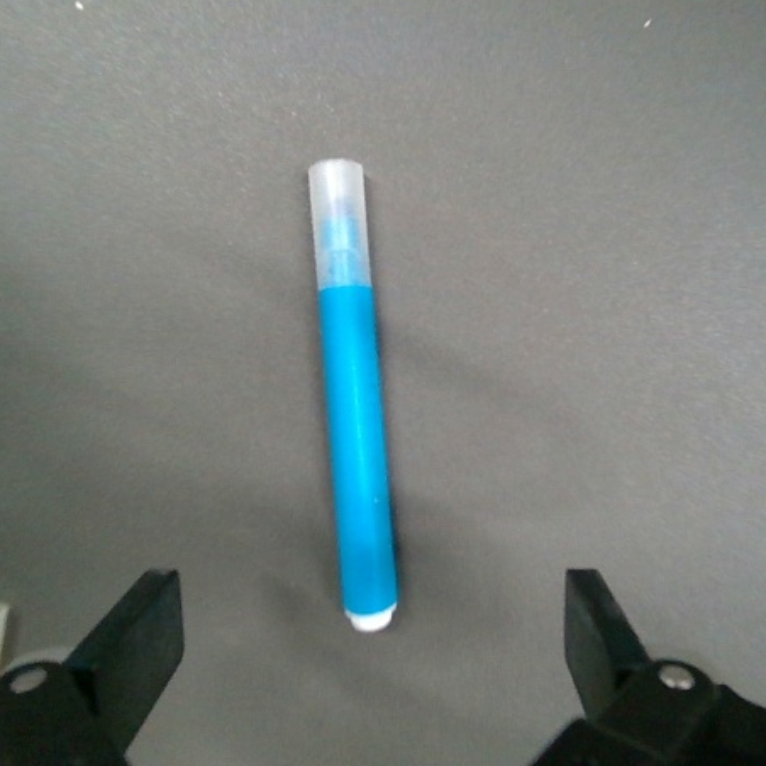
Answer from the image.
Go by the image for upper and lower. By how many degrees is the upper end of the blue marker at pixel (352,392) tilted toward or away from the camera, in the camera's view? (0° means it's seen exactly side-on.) 4° toward the camera.
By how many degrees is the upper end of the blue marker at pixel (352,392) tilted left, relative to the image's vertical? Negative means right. 5
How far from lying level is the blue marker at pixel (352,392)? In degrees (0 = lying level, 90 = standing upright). 0°.
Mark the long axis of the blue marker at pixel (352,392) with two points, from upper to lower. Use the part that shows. (334,159) and (372,631)
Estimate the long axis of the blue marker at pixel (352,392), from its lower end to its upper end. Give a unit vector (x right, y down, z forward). x=-0.08, y=-1.00, z=-0.06
